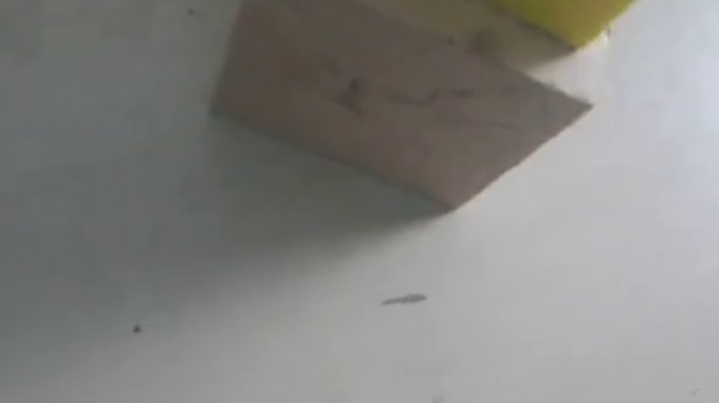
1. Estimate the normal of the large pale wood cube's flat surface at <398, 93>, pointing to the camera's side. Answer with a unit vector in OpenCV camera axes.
[-0.25, 0.90, -0.35]
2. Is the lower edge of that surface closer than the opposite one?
No
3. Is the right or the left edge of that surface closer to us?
The right edge
